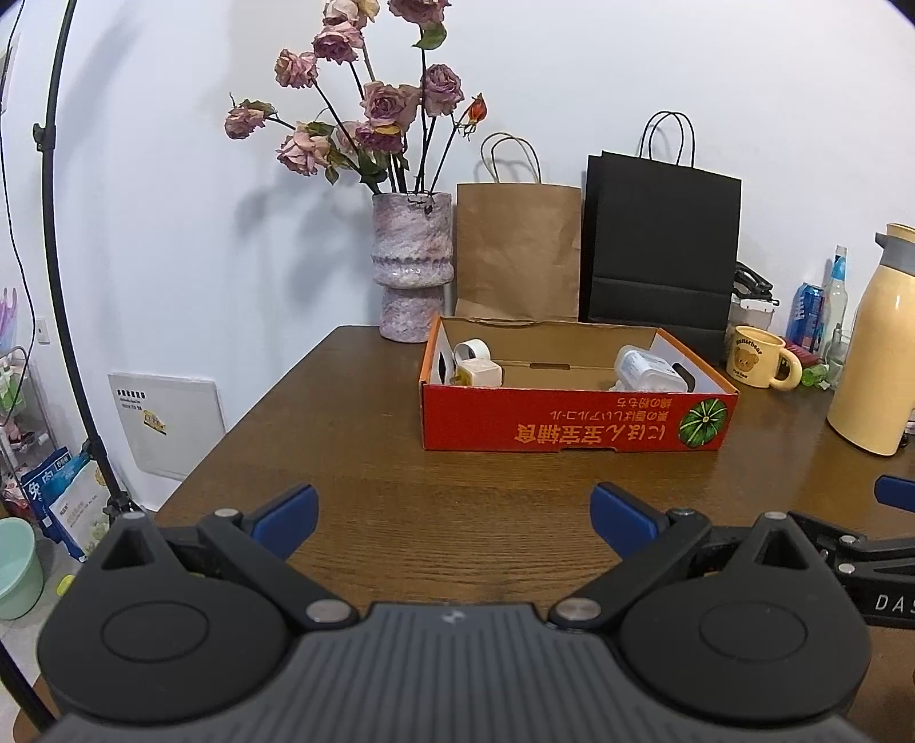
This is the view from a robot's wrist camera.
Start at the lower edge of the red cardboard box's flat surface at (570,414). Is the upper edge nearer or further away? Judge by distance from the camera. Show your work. Normal (right, down, forward): x=-0.02, y=0.44, z=-0.90
Result: nearer
